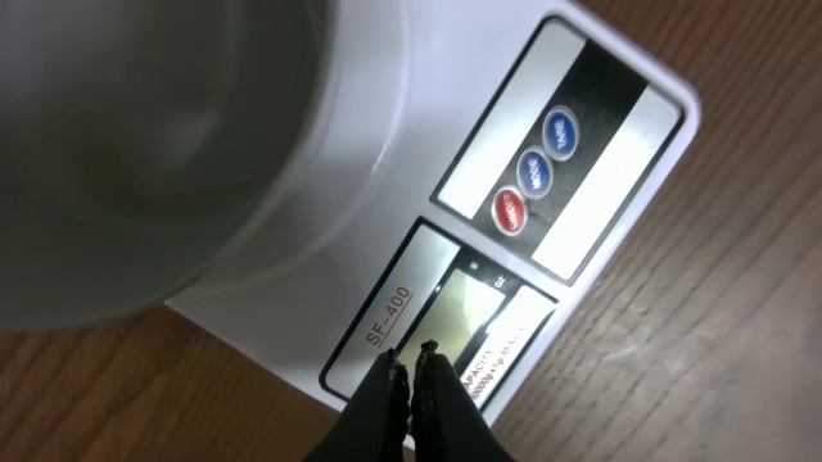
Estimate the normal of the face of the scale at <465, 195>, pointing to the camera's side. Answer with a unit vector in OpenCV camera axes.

(0.02, 0.17, -0.99)

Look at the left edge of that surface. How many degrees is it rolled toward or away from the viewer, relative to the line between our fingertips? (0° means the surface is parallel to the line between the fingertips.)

1° toward the viewer

